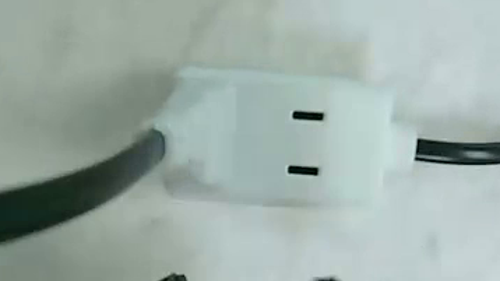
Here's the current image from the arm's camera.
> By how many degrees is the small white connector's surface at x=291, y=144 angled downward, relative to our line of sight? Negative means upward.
3
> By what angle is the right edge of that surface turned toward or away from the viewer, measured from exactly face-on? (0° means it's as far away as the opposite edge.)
away by 4°
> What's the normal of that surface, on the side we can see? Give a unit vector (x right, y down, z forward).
(0.00, 0.05, -1.00)
